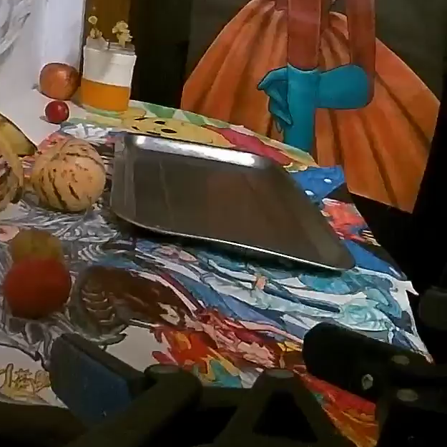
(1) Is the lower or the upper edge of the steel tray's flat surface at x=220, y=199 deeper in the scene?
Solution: Upper.
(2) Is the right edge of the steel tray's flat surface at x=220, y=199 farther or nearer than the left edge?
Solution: Farther.
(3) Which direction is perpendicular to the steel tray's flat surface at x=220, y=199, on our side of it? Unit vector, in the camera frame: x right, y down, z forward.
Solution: x=0.25, y=-0.91, z=-0.33
